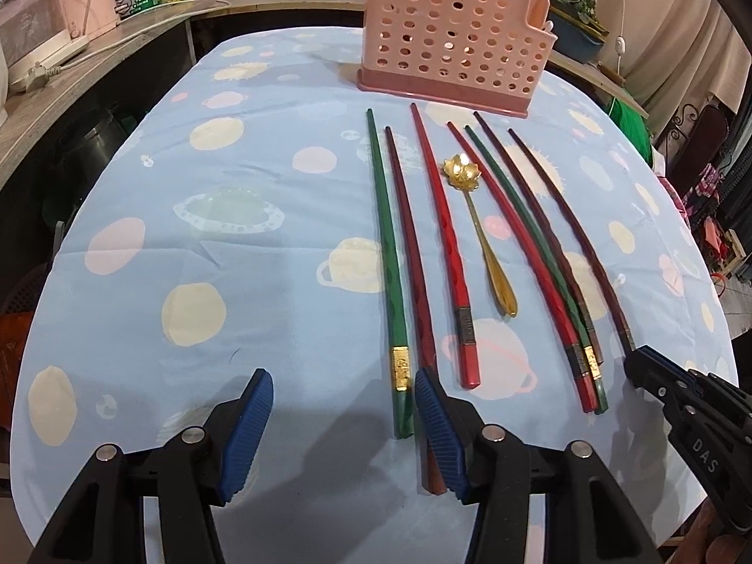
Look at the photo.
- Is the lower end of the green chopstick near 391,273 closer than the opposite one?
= yes
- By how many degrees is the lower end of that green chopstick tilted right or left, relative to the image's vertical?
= 6° right
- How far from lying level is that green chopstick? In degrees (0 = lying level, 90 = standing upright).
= 0°
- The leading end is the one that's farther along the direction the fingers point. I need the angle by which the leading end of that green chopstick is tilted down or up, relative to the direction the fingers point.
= 46° up
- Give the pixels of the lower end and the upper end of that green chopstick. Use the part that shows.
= 405,438 and 368,109
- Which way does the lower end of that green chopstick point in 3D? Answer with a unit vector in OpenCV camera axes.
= [0.07, 0.87, -0.50]
